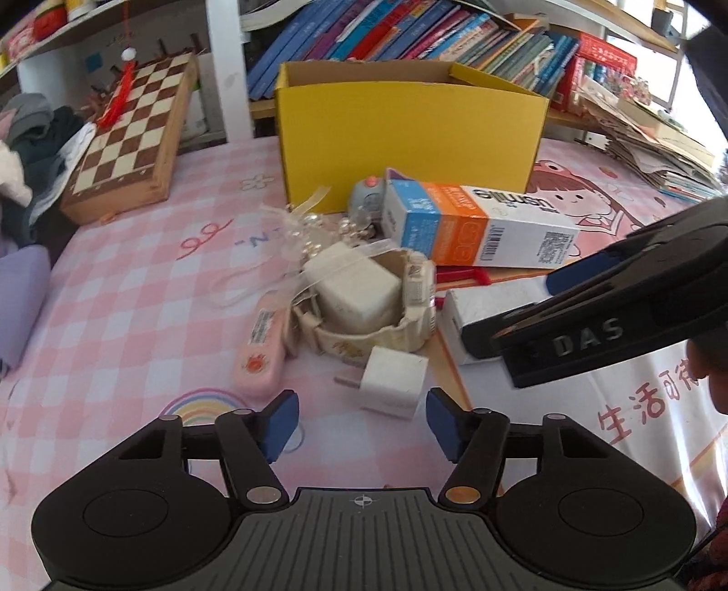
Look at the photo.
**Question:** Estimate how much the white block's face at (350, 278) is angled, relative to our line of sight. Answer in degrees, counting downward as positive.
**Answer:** -45

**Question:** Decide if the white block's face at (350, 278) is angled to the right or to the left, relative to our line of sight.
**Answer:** left

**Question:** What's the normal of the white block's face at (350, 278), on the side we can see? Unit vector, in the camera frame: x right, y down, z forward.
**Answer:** x=-0.12, y=-0.66, z=-0.74

